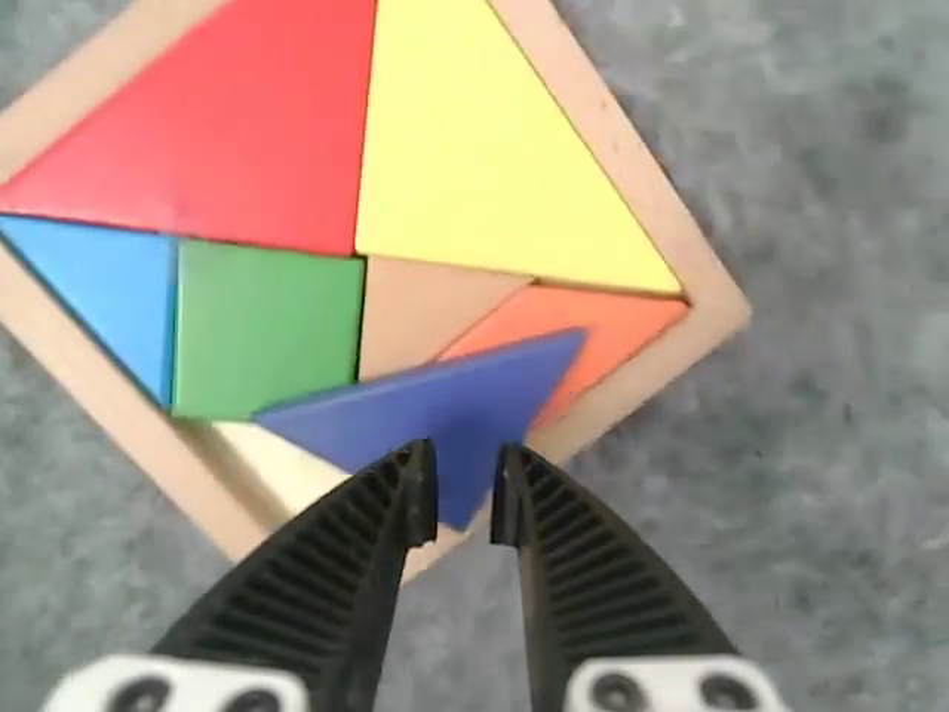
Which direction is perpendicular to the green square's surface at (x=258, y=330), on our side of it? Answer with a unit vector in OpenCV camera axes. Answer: (0.09, 0.19, -0.98)
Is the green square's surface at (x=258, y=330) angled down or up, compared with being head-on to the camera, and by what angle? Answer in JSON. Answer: {"direction": "down", "degrees": 9}
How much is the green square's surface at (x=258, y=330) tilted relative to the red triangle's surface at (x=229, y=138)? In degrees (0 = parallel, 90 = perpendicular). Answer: 1°.
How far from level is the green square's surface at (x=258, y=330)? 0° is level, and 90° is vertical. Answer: 1°.
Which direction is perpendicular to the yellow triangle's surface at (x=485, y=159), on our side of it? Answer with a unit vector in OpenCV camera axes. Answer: (0.08, 0.17, -0.98)
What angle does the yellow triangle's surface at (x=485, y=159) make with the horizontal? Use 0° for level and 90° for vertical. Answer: 0°.
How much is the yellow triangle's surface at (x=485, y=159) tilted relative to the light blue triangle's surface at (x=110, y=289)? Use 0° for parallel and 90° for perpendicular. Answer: 2°.
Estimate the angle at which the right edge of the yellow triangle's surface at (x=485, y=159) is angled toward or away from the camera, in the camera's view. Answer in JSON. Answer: {"direction": "away", "degrees": 6}
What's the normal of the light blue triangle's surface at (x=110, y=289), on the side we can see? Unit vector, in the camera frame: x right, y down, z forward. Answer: (0.09, 0.20, -0.97)
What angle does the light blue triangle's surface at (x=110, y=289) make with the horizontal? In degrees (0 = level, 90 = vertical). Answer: 2°.
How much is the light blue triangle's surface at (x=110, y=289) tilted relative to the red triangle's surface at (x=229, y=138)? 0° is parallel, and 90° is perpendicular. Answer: 2°.
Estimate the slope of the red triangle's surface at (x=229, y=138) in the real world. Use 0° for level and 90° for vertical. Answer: 1°.
